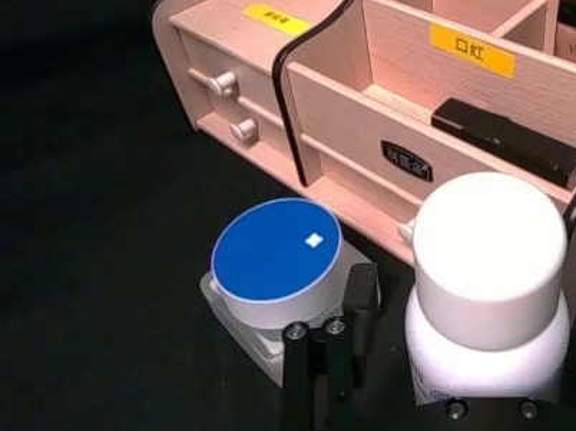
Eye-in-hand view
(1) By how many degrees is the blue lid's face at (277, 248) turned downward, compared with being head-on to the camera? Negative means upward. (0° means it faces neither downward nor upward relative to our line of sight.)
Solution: -40
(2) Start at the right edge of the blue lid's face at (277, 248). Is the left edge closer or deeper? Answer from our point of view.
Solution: Deeper
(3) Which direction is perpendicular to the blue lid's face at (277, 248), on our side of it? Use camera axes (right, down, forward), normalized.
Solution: x=-0.25, y=-0.66, z=-0.71
